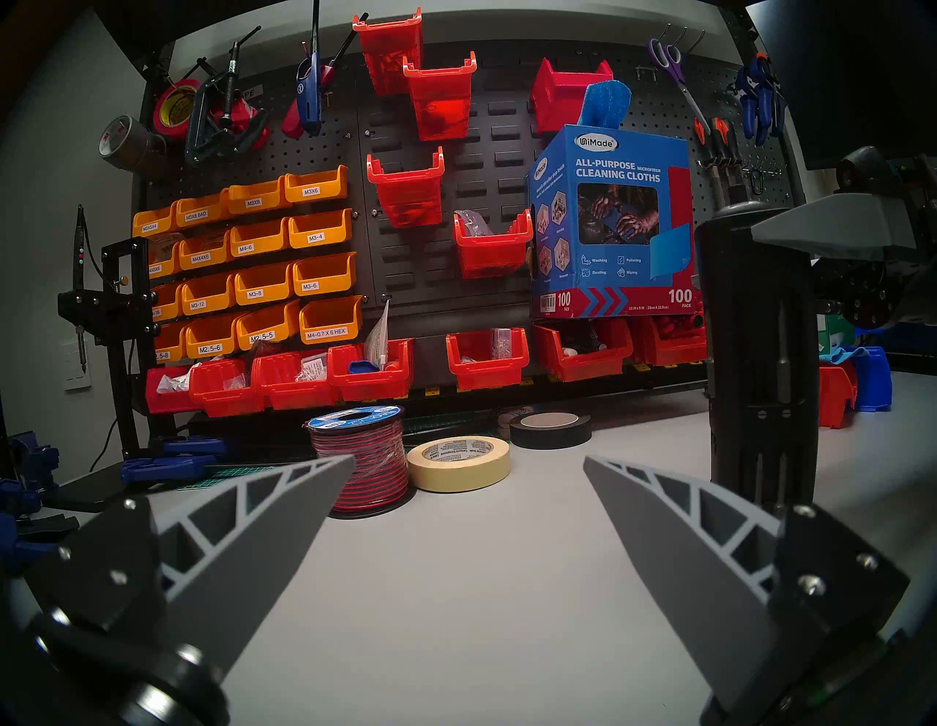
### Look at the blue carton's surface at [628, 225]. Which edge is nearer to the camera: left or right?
the left edge

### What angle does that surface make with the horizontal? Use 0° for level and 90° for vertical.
87 degrees

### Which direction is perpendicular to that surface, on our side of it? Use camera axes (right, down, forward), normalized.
[0.14, 0.13, -0.98]

